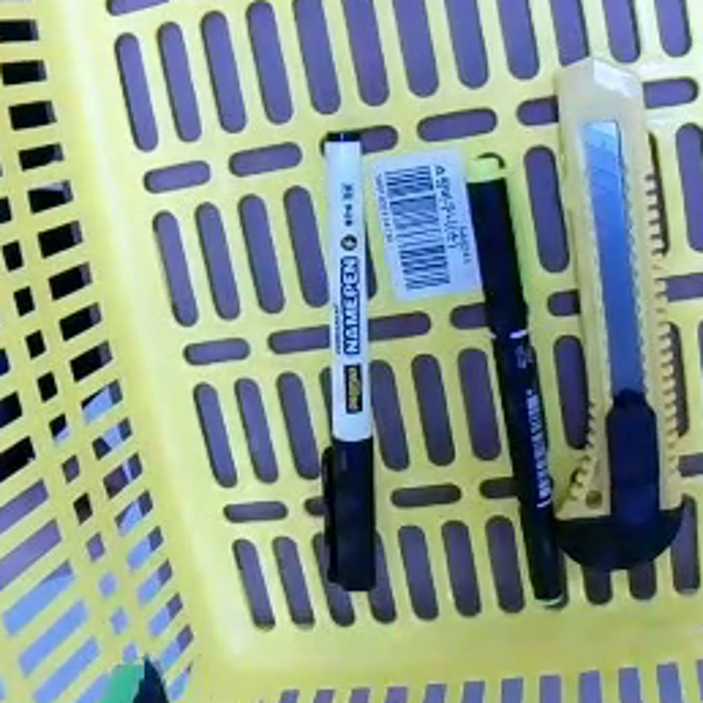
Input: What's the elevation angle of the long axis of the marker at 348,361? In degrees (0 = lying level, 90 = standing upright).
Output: 4°
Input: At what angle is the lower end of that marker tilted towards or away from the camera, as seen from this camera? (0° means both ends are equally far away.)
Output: away by 14°
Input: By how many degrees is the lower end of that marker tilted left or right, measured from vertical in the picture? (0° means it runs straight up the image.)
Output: right by 1°
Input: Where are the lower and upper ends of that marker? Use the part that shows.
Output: 353,590 and 345,132
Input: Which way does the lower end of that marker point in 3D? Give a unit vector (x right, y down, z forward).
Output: x=0.02, y=0.98, z=0.21
